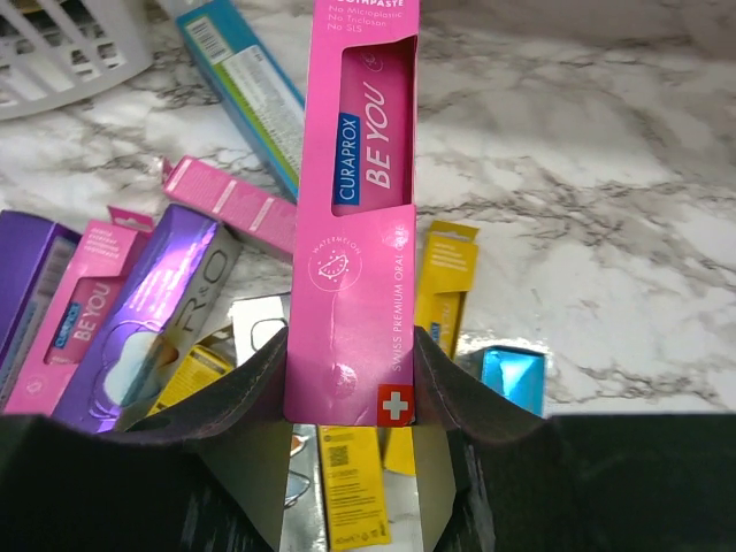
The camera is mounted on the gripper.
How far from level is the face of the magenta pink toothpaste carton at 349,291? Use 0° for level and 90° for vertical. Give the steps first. Normal (right, down, forward): x=0.06, y=-0.24, z=-0.97
Up: x=0.01, y=-0.24, z=-0.97
Result: 3°.
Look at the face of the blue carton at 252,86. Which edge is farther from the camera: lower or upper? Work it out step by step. Normal (right, down, forward): x=-0.02, y=-0.24, z=-0.97
Result: Upper.
